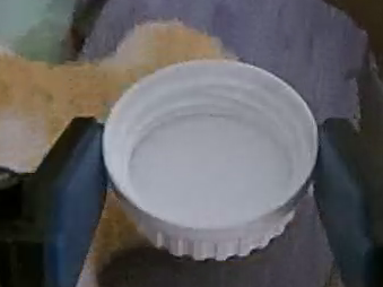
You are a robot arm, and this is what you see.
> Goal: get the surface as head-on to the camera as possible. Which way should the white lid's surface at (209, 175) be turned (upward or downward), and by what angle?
turn it down by 36 degrees
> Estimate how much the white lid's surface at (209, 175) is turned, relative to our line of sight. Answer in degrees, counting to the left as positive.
2
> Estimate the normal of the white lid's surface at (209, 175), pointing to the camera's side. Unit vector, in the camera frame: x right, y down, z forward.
x=-0.04, y=-0.62, z=-0.78
